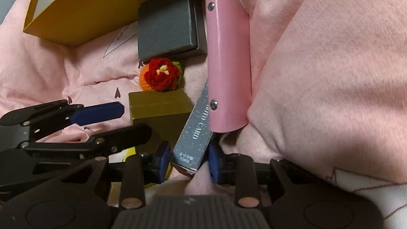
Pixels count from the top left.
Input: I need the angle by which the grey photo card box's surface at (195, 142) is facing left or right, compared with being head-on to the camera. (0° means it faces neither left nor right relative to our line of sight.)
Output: left by 10°
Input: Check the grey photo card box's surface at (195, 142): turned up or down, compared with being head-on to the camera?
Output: up
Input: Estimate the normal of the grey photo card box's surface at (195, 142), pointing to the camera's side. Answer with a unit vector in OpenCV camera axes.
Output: (-0.13, -0.43, -0.89)
